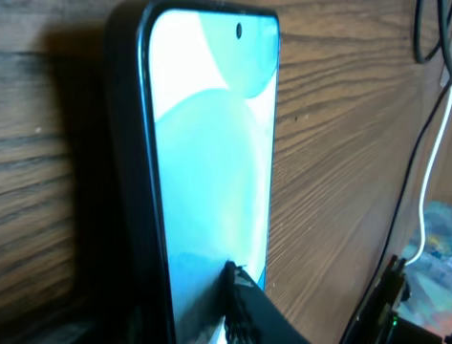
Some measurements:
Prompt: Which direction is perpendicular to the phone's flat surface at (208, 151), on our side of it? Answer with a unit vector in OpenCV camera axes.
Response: x=0.81, y=0.19, z=-0.56

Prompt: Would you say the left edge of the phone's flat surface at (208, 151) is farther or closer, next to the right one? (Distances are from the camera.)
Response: closer

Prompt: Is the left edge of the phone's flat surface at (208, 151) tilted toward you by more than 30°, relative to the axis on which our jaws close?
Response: yes

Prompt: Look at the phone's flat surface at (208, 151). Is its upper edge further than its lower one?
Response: no

